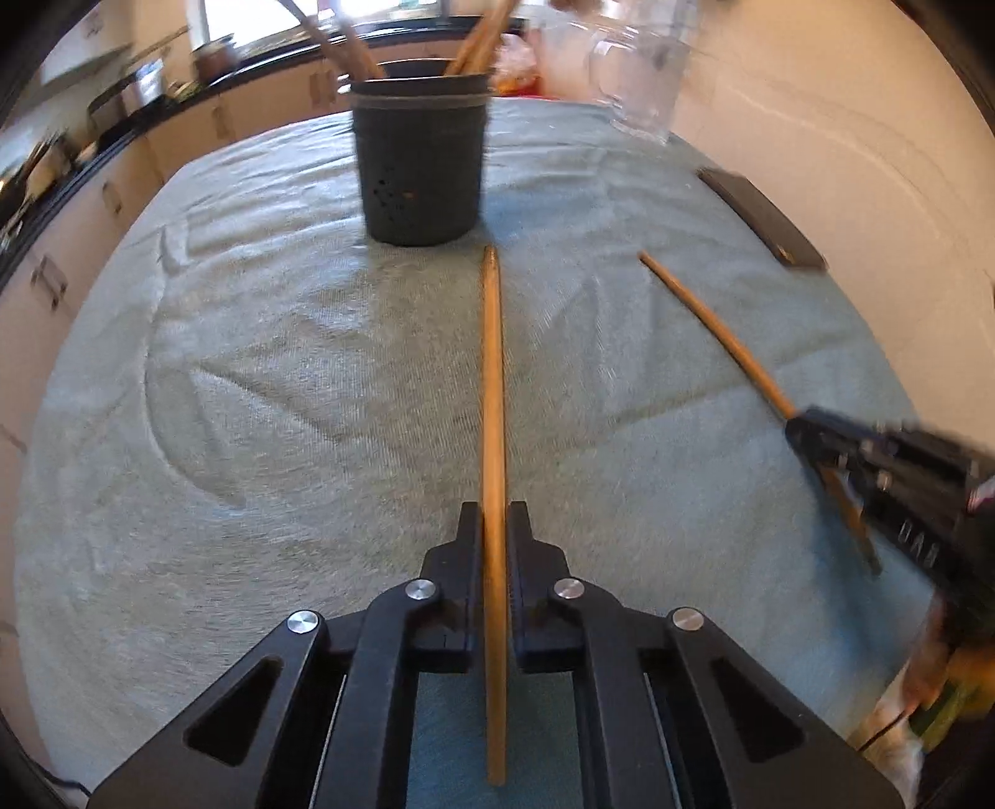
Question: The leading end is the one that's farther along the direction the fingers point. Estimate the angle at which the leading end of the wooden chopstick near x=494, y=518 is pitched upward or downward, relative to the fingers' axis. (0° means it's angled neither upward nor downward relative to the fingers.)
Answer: up by 44°

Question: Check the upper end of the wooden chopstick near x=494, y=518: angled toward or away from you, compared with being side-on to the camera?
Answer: away

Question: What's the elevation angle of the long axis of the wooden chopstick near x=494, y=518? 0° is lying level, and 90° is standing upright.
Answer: 2°

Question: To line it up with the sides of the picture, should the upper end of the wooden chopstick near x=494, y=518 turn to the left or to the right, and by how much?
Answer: turn it right by 1°

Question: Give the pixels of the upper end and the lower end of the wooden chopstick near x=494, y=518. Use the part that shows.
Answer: x=491, y=245 and x=498, y=785

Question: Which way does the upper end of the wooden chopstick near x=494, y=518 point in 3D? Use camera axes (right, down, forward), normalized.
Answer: x=-0.02, y=-0.84, z=0.54

